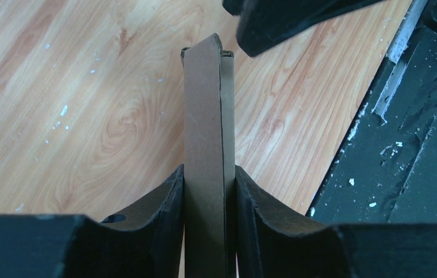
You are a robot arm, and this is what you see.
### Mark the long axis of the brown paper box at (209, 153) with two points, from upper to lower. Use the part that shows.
(208, 34) and (209, 277)

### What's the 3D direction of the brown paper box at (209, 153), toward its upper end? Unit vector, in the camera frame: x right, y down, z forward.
x=-0.01, y=-1.00, z=0.09

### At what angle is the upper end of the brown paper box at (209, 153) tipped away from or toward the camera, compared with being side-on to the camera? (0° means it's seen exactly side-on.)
Away by 2°.

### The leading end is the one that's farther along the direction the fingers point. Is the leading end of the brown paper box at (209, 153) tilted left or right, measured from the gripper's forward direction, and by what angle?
Left by 1°.

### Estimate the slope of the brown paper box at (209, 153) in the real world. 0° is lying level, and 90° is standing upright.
0°.

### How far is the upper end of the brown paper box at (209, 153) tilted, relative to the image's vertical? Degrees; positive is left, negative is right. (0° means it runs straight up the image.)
0

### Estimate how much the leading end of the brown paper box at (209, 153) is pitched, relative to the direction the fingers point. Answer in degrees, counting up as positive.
34

